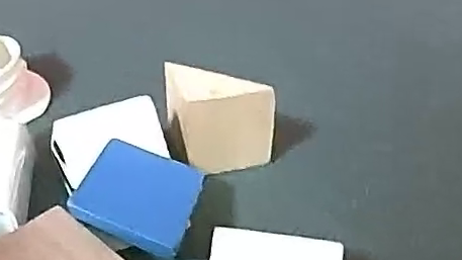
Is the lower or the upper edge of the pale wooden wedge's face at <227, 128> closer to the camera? Upper.
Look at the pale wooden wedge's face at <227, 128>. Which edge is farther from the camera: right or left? Right.
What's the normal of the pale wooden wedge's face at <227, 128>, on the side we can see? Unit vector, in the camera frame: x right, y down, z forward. [0.33, 0.53, -0.78]
